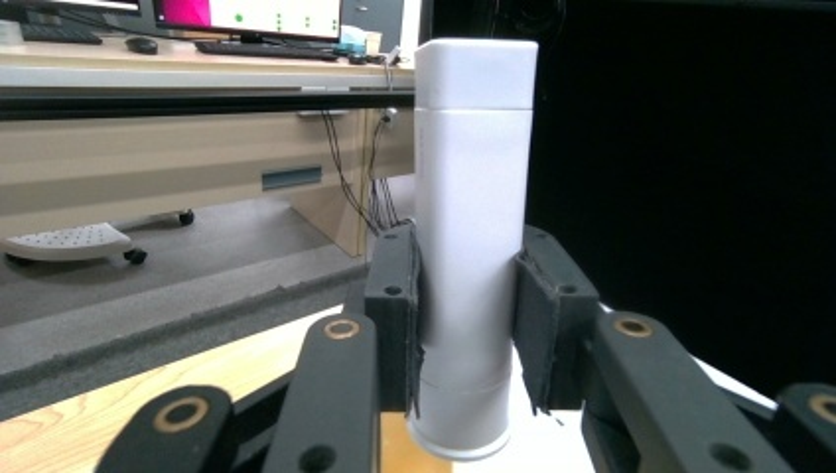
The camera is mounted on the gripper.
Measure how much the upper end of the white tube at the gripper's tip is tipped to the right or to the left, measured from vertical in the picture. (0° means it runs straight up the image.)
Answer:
1 deg to the right
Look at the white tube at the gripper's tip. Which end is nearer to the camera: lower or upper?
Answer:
The upper end
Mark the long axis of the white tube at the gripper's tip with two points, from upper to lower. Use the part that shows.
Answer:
(x=473, y=38) and (x=465, y=460)
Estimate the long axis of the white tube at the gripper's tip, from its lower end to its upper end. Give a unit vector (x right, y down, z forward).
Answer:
[-0.01, -0.97, -0.25]
